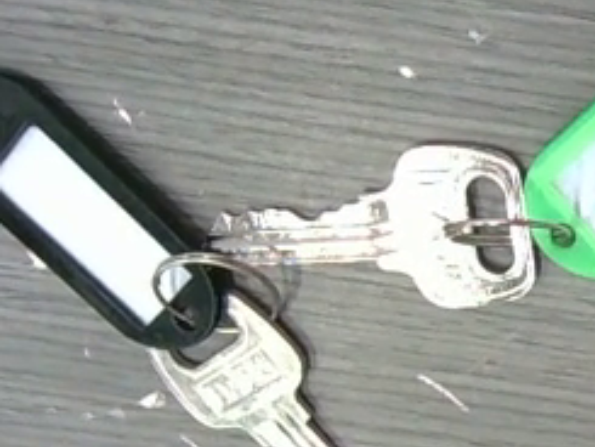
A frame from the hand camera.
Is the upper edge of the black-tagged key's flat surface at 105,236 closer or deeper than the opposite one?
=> closer
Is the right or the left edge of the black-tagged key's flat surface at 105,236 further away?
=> the left edge
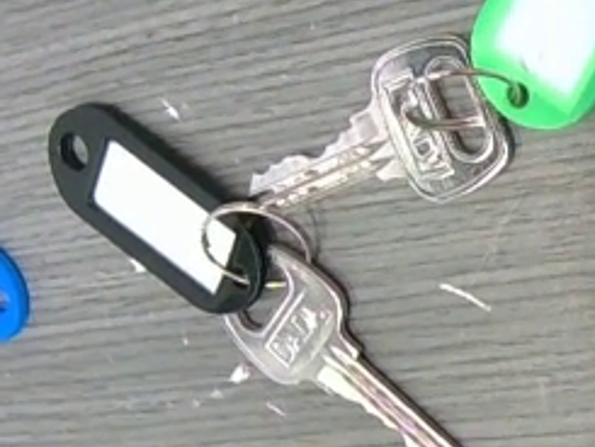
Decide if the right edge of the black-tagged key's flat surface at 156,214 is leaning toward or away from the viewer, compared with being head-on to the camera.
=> toward the viewer
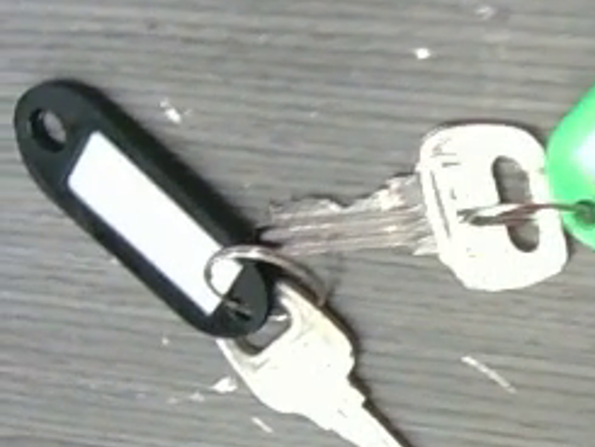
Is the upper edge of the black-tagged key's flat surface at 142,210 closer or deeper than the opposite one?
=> closer
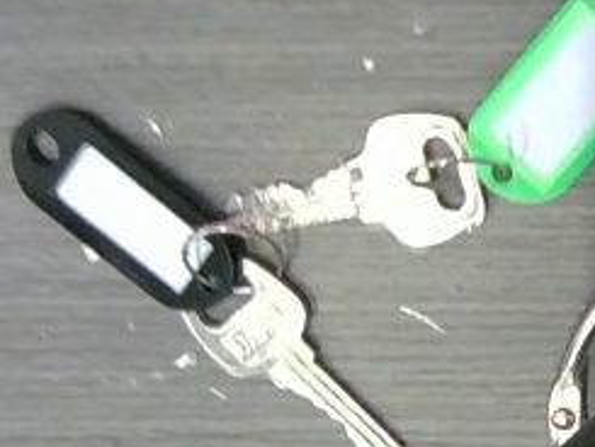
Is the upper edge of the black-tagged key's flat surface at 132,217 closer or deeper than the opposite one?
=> closer
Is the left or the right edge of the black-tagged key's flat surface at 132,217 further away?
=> the left edge
